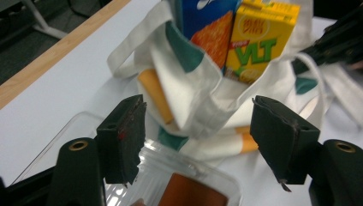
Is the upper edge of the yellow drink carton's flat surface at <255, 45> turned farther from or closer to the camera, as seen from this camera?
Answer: closer to the camera
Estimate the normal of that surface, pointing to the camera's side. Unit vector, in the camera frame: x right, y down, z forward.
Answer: (-0.45, 0.72, -0.53)
